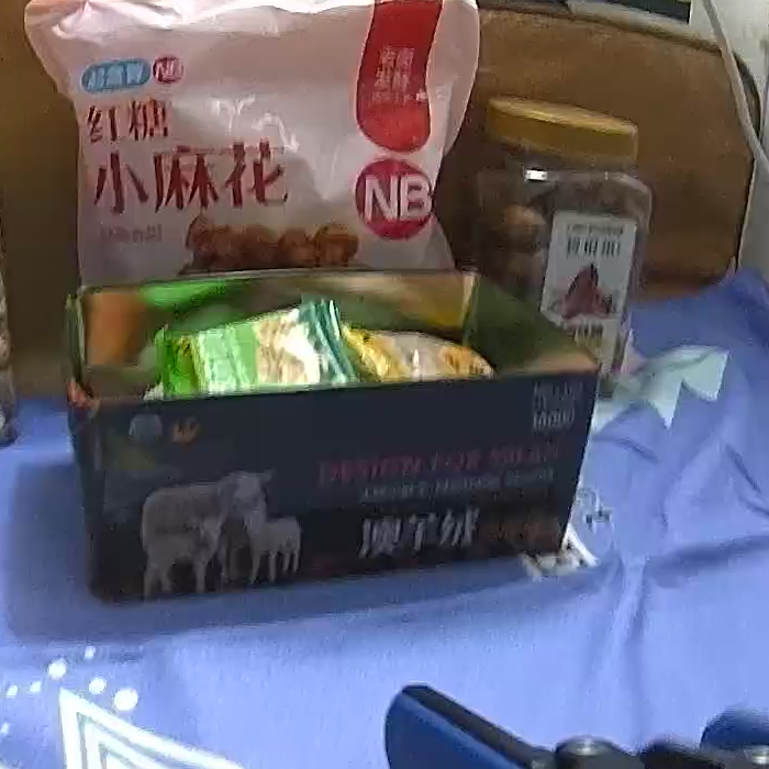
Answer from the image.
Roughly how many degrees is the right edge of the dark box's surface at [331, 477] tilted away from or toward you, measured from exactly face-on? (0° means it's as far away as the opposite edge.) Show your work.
Normal (right, down, forward): x=0.34, y=0.40, z=-0.85
Result: away by 19 degrees
